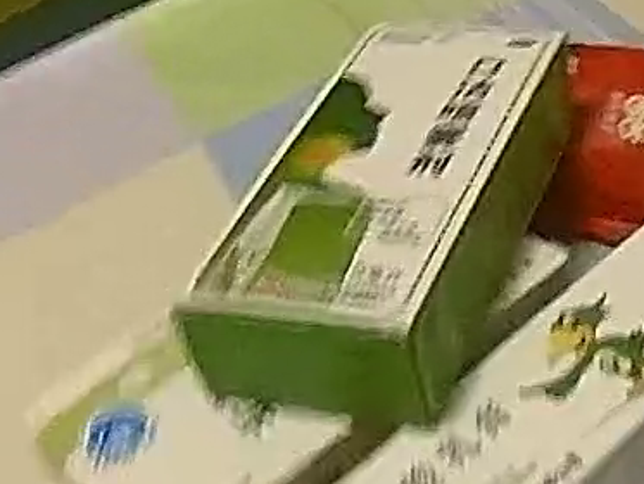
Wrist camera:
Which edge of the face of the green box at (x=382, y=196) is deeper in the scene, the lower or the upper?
The upper edge
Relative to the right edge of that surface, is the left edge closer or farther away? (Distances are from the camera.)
Farther away
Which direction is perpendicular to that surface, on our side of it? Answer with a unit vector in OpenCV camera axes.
[-0.22, -0.76, -0.61]
